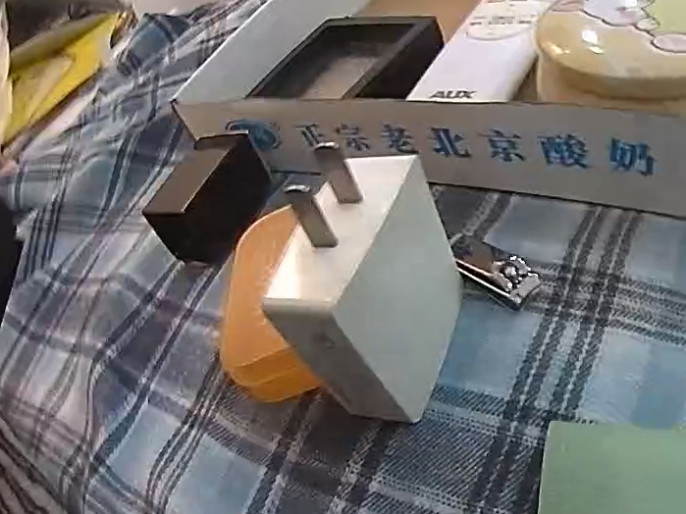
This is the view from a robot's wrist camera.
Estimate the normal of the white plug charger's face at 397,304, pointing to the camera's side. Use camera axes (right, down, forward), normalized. x=0.79, y=0.08, z=-0.61
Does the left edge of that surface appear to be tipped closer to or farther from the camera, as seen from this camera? closer
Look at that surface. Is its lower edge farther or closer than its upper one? farther
